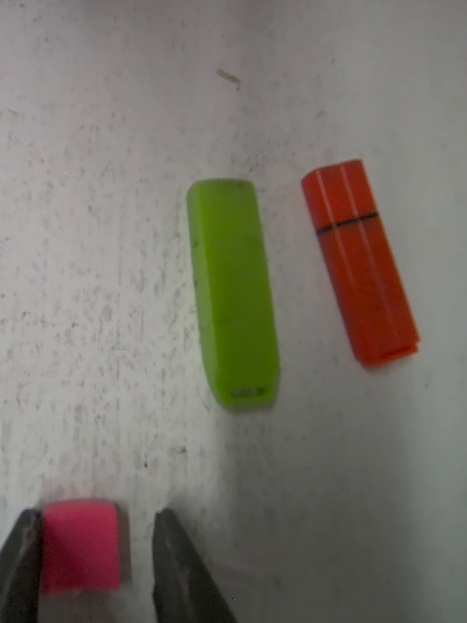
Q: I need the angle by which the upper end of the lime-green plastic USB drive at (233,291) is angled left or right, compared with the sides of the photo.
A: 6° left
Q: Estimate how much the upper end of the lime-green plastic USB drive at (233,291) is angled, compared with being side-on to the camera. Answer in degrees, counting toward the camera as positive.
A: -9
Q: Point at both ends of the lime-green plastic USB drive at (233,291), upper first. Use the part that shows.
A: (220,176) and (246,407)
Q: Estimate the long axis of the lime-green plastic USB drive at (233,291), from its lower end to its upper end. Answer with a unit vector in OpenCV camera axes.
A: (-0.11, -0.99, 0.11)
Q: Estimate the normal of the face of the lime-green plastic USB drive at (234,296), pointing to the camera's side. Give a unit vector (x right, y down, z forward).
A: (0.43, -0.14, -0.89)
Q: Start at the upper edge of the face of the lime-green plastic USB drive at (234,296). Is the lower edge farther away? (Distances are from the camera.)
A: no
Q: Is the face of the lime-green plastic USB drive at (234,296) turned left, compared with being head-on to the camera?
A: no
